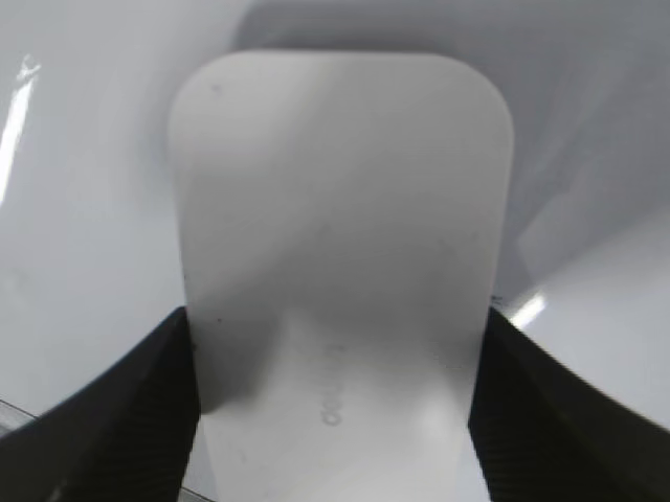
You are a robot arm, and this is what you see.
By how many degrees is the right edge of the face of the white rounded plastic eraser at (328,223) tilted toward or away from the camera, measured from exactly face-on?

2 degrees toward

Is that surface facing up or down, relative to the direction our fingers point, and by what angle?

6 degrees up

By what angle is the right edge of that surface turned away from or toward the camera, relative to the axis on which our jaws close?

3 degrees toward

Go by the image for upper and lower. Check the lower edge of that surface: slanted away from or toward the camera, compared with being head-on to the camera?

away

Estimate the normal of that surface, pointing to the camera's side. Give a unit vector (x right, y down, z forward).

x=-0.03, y=0.36, z=-0.93

